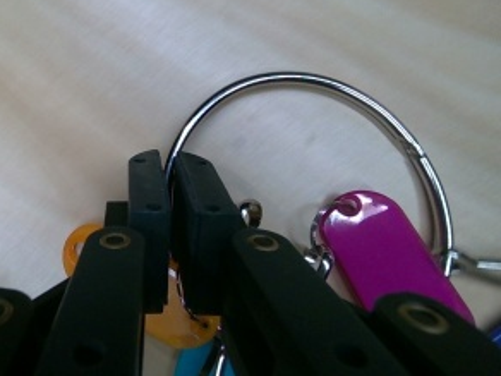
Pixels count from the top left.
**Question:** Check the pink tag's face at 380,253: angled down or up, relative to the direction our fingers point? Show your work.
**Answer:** Normal (right, down, forward): x=0.18, y=-0.07, z=-0.98
Fingers: x=-0.28, y=-0.35, z=0.89
Result: Up.

